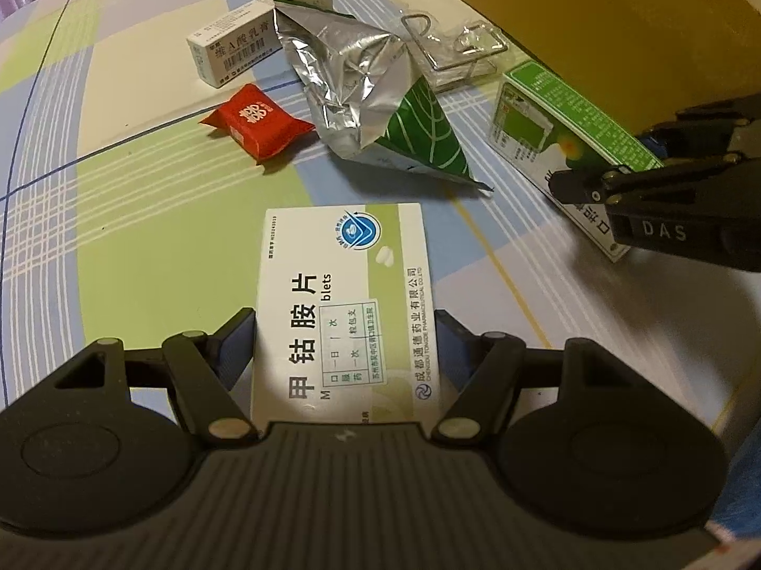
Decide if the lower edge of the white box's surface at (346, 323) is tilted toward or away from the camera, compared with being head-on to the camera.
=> Toward
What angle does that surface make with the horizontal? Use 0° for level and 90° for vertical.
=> 2 degrees
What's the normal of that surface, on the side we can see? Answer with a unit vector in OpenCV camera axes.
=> x=0.03, y=-0.35, z=-0.94
